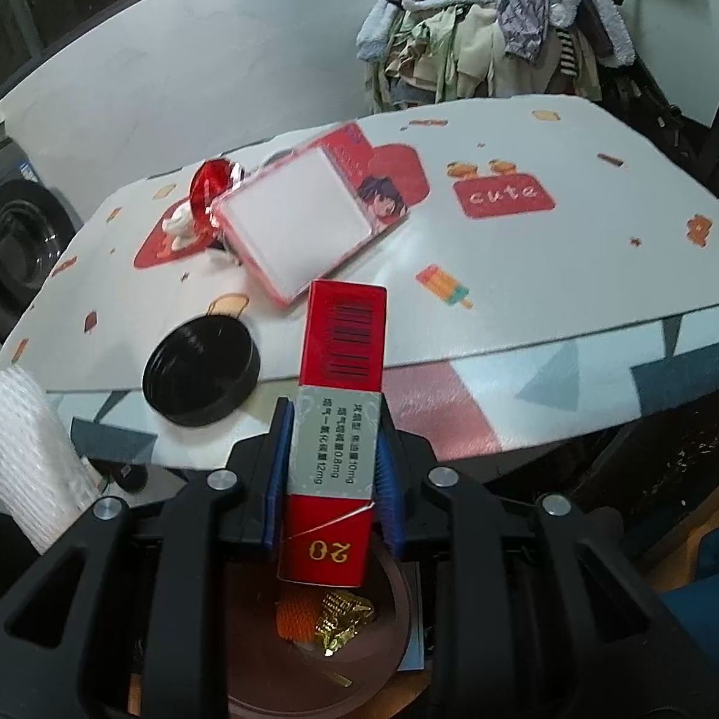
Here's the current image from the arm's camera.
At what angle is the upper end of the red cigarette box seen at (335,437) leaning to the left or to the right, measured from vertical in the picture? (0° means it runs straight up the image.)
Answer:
to the right by 4 degrees
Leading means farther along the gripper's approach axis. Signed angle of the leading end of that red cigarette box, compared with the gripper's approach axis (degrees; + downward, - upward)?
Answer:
-55
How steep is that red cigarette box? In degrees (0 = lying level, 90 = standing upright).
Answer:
20 degrees
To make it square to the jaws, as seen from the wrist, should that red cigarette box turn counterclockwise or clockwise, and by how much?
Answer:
turn it counterclockwise by 5 degrees
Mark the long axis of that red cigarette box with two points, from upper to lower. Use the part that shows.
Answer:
(345,283) and (323,588)
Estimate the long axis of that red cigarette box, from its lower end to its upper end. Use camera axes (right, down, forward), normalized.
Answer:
x=0.05, y=-0.97, z=0.25
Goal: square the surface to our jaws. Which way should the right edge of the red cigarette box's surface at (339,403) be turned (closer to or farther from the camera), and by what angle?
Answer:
turn it closer to the camera by 5 degrees
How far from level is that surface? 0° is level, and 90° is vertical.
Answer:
30 degrees
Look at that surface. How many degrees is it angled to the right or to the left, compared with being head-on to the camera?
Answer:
to the right by 6 degrees
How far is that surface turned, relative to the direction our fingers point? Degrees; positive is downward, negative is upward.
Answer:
-36
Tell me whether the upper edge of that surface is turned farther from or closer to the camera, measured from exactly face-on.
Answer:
farther from the camera
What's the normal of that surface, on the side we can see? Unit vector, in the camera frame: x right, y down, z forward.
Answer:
x=0.16, y=-0.25, z=-0.95
